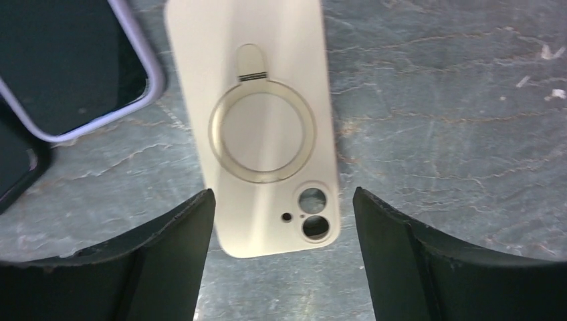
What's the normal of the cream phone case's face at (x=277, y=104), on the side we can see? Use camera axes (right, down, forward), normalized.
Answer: (0.06, 0.29, -0.96)
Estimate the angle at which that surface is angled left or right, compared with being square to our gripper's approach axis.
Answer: right by 5 degrees
